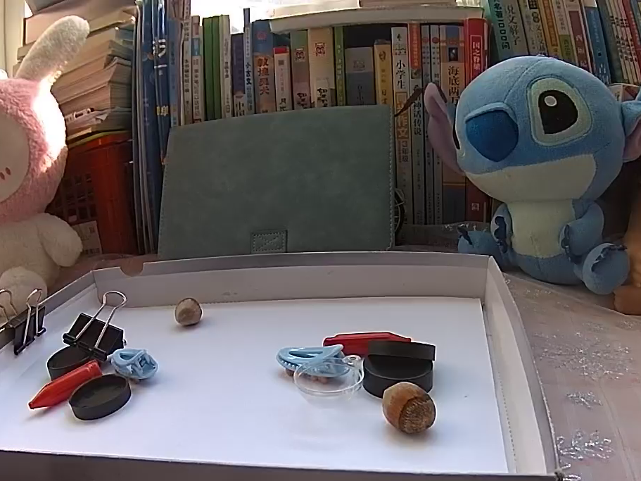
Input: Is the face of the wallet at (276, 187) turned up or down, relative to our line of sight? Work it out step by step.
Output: Normal (right, down, forward): x=-0.16, y=-0.26, z=-0.95
Result: Up.
